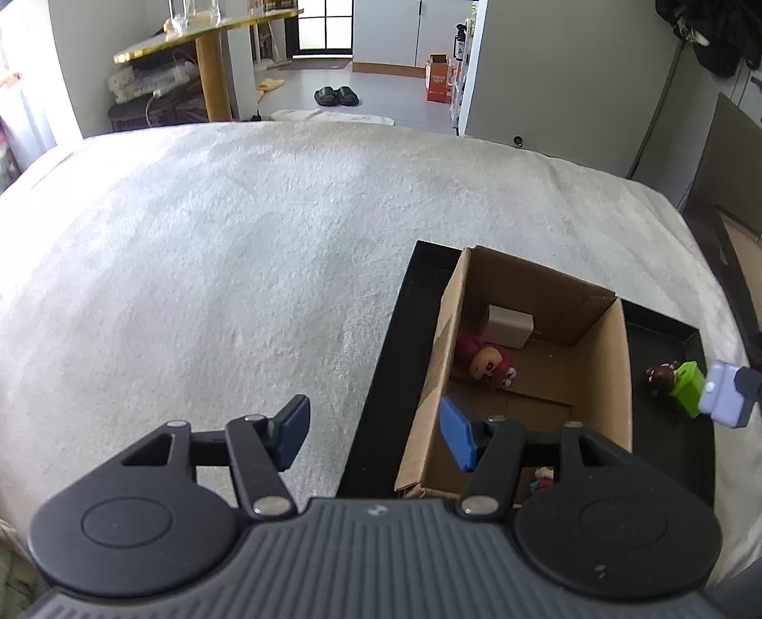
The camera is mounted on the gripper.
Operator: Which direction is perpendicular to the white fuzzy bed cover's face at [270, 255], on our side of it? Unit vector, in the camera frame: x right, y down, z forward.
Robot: (0.05, -0.62, -0.79)
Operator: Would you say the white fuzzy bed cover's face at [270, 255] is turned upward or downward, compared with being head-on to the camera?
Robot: Upward
